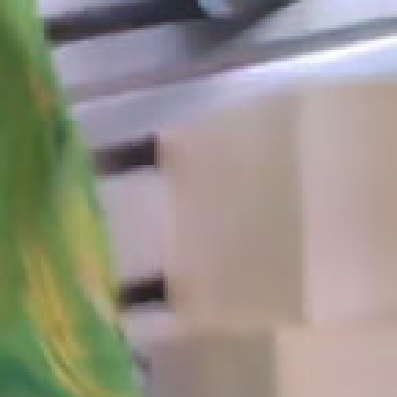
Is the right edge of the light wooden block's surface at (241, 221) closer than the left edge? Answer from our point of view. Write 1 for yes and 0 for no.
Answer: 1
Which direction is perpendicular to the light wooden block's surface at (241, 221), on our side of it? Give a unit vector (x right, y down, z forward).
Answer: (-0.83, 0.00, -0.55)
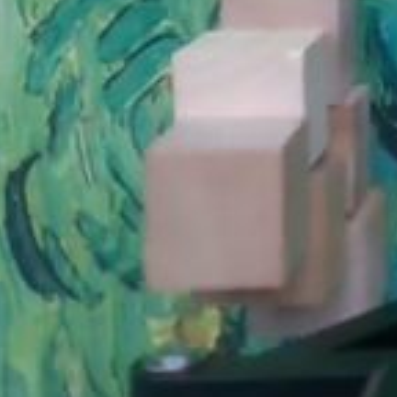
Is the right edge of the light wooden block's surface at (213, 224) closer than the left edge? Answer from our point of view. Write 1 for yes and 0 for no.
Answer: 1
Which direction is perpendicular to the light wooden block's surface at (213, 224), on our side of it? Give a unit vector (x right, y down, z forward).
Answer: (-0.21, 0.30, -0.93)
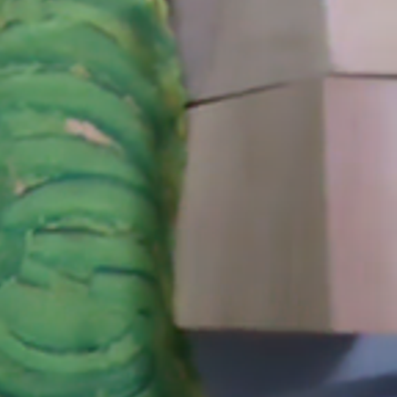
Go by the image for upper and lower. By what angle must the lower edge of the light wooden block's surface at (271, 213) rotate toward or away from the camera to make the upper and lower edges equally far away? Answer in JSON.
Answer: {"turn": "away", "degrees": 3}
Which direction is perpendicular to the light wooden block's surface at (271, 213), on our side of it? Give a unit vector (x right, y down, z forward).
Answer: (-0.79, -0.04, -0.61)
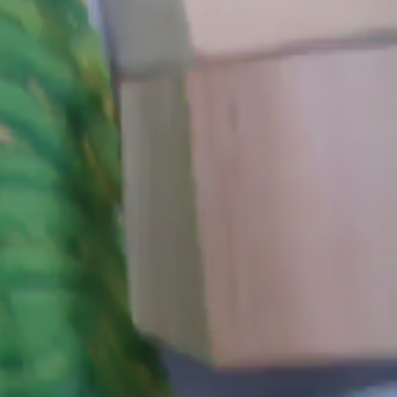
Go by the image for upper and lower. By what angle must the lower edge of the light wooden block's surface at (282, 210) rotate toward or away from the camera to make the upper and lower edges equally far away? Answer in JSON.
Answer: {"turn": "toward", "degrees": 3}
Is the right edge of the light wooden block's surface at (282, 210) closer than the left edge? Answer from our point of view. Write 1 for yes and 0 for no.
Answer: 0
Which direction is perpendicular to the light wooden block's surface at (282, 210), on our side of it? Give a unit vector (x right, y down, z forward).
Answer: (0.24, 0.04, -0.97)
